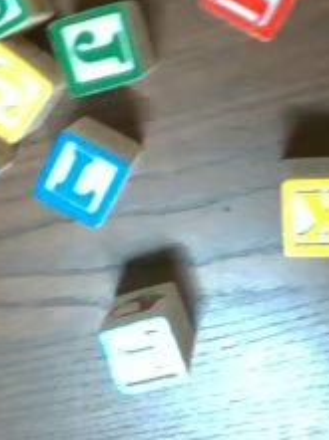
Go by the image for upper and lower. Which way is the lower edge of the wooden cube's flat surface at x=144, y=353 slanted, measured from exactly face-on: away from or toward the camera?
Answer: away
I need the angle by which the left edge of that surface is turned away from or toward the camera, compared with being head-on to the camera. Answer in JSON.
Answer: {"direction": "away", "degrees": 11}
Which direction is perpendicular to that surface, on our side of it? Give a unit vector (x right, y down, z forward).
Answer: [-0.14, 0.36, -0.92]
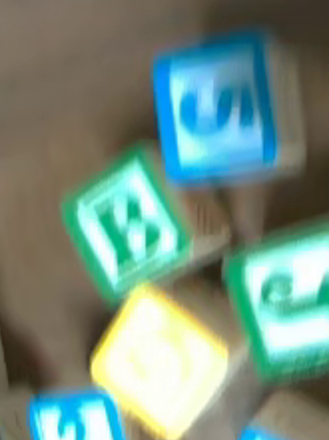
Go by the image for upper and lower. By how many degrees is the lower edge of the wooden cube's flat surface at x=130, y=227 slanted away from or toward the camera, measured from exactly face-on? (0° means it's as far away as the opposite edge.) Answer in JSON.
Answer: {"direction": "away", "degrees": 6}
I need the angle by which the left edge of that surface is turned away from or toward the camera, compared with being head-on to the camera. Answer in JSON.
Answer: {"direction": "away", "degrees": 29}
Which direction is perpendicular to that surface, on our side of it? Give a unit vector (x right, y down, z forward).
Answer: [-0.43, 0.08, -0.90]
